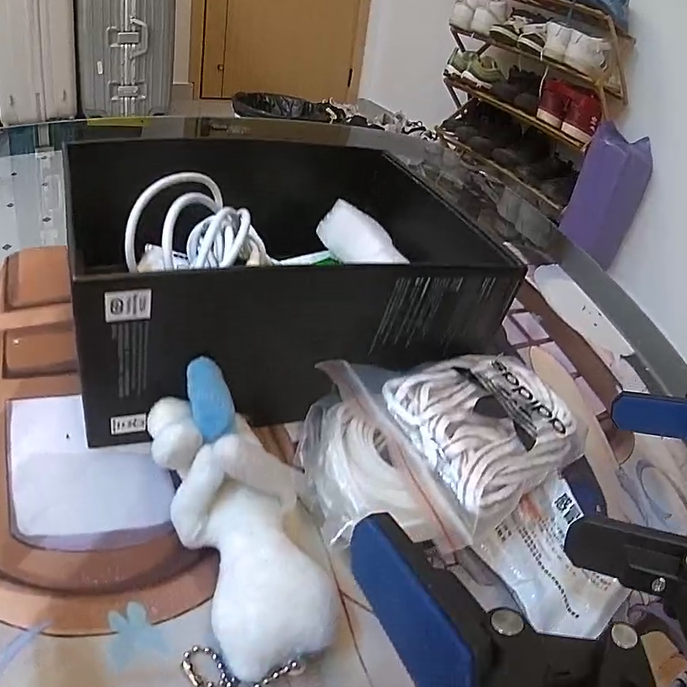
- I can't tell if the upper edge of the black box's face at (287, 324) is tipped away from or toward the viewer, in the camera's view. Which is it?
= Toward.
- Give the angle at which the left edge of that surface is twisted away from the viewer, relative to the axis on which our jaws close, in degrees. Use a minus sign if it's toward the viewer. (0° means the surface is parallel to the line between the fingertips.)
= -9
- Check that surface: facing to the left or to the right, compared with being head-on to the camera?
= Right.
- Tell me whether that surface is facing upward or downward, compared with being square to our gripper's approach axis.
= Down.
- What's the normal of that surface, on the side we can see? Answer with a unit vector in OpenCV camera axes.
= (0.44, 0.64, -0.63)
